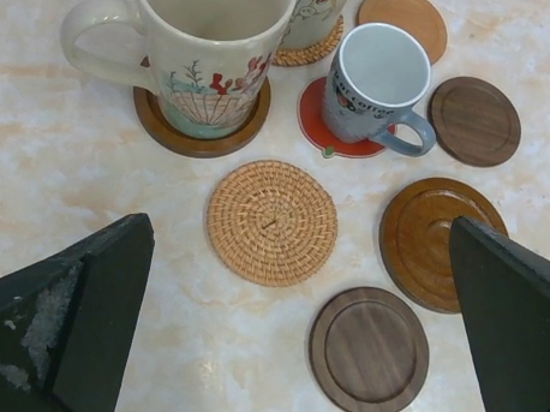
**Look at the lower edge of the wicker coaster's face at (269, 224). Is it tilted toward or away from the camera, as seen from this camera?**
toward the camera

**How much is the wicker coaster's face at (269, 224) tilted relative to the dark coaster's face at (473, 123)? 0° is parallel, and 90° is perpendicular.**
1 degree

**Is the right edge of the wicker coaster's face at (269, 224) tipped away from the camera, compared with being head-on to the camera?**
yes

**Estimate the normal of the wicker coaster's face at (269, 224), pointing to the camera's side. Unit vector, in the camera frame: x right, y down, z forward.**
(0.18, -0.30, -0.94)

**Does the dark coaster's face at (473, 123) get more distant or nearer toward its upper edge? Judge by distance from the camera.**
more distant

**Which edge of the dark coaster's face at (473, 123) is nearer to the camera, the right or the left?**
the left edge

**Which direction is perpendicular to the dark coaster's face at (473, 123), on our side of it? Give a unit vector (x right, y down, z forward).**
(0.16, -0.29, -0.94)

